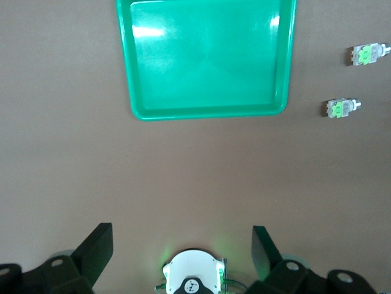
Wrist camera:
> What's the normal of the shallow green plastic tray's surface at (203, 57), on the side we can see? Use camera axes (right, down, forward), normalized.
(0.00, 0.39, -0.92)
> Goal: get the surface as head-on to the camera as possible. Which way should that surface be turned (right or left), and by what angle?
Turn it left by 2°
